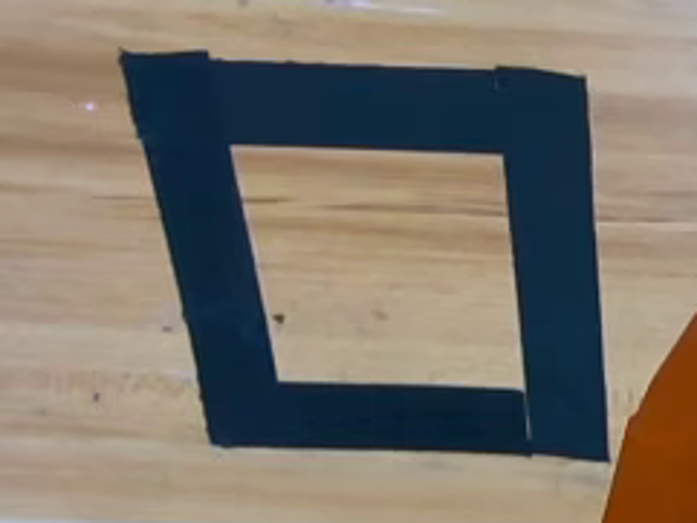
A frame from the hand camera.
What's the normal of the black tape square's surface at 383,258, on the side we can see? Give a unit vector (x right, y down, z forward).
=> [-0.41, 0.43, -0.80]
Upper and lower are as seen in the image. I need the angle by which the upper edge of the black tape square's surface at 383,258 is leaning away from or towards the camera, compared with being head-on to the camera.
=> towards the camera by 28 deg
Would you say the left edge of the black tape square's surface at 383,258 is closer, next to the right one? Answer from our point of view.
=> no
